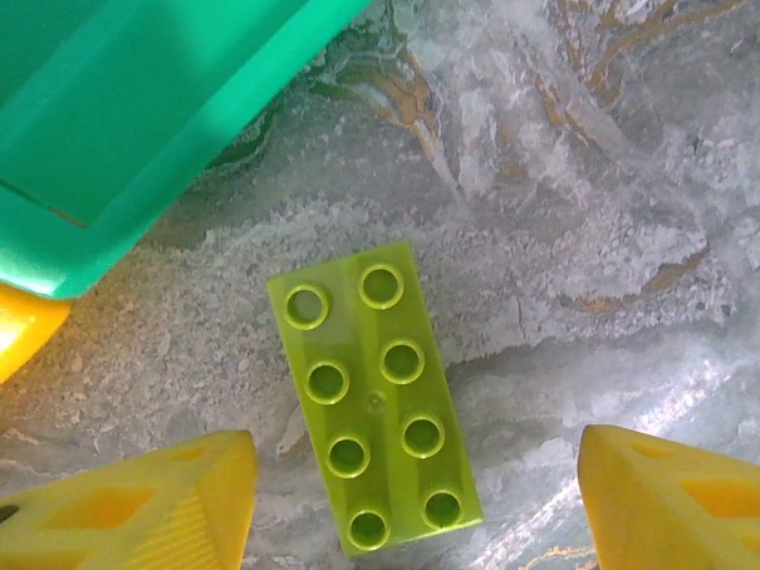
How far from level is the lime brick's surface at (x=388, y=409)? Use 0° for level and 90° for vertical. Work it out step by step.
Normal (right, down, forward): x=-0.06, y=0.03, z=-1.00
Up: x=-0.05, y=0.06, z=-1.00
Result: 2°
